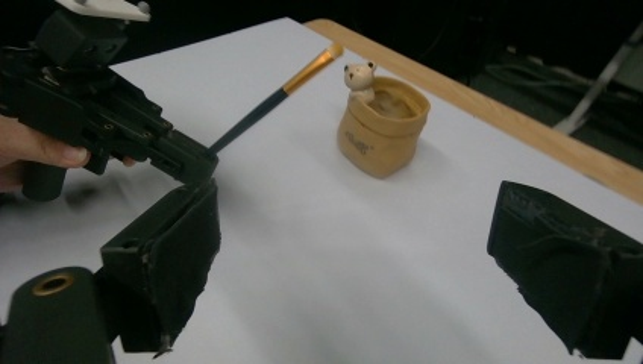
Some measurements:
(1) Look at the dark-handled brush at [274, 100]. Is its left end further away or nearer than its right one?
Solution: Further away.
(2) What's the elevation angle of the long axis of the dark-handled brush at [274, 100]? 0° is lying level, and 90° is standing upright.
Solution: 41°.
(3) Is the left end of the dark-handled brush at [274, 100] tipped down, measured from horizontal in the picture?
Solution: Yes.
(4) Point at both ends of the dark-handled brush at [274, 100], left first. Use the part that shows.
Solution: [209, 153] and [341, 45]
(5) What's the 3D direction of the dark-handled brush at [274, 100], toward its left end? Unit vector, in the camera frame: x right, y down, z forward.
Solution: x=-0.78, y=0.51, z=0.36
